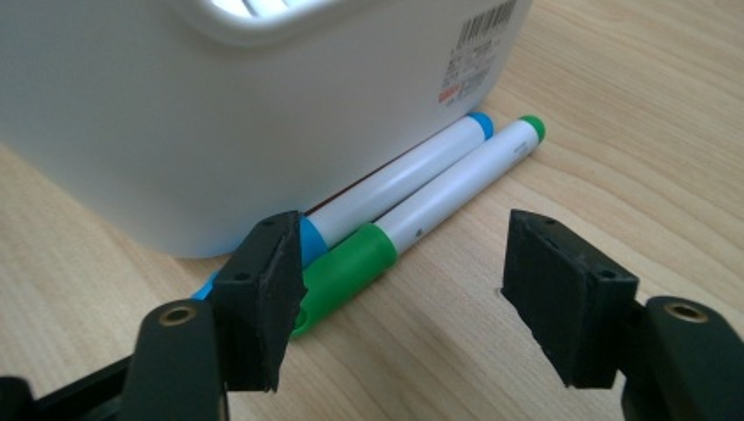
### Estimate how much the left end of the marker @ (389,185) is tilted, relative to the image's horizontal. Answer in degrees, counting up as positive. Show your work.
Ends: left (293,249); right (490,119)
Result: -33

